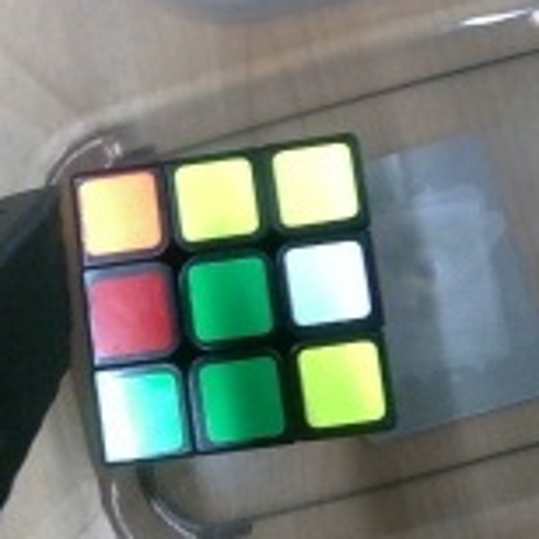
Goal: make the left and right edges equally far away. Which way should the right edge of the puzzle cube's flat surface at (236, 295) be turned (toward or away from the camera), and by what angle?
Turn it 5 degrees away from the camera.
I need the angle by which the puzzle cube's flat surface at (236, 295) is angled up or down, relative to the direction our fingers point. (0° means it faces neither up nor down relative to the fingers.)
23 degrees up.
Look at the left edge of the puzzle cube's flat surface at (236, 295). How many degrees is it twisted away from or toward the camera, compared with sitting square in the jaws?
4 degrees away.
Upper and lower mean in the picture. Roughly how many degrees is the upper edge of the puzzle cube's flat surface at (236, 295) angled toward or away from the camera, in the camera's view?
2 degrees toward.
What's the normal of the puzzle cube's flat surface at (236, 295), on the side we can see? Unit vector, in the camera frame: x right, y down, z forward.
[-0.04, 0.00, -1.00]
